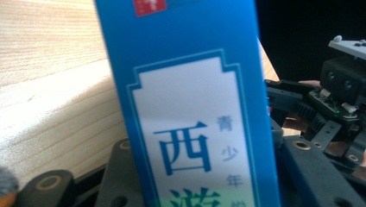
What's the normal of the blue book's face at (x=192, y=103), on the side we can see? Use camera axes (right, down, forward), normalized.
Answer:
[-0.08, 0.23, -0.97]
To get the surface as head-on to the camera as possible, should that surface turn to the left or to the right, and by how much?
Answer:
Turn it right by 2 degrees.
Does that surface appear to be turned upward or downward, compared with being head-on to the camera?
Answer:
Down.
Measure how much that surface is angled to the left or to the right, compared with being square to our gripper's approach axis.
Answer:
Left by 5 degrees.
